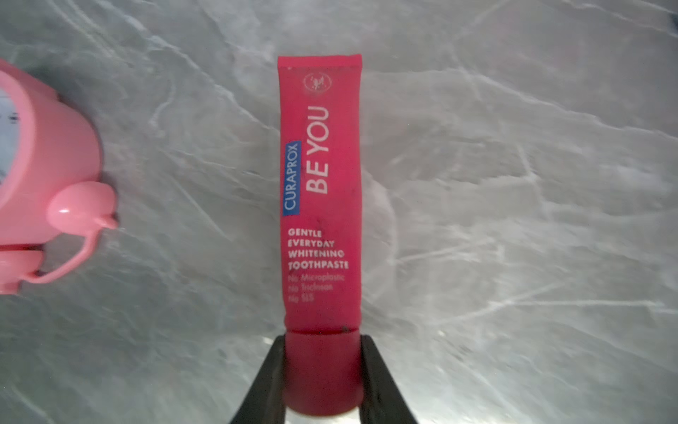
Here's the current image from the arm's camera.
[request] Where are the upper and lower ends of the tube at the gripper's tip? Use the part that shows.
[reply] 319,54 and 320,416
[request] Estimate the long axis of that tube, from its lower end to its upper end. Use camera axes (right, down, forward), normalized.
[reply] (-0.02, -0.98, 0.19)
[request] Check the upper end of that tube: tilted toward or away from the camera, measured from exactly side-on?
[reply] Away.
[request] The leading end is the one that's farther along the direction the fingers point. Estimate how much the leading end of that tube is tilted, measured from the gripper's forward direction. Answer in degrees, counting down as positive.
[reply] -52
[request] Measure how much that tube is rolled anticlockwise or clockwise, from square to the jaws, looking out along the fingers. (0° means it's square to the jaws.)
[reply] 0 degrees.
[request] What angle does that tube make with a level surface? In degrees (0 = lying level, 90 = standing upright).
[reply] 1 degree.
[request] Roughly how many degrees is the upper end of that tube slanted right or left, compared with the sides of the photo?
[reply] 0 degrees.
